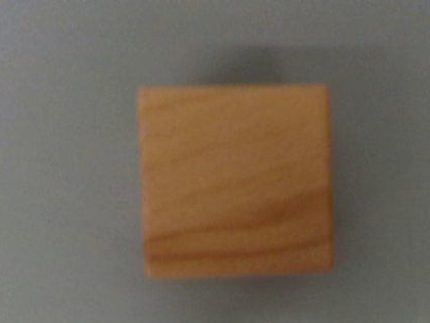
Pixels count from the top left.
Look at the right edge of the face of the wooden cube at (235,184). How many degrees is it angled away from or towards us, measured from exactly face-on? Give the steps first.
Normal (right, down, forward): x=0.03, y=-0.07, z=-1.00
Result: 4° away

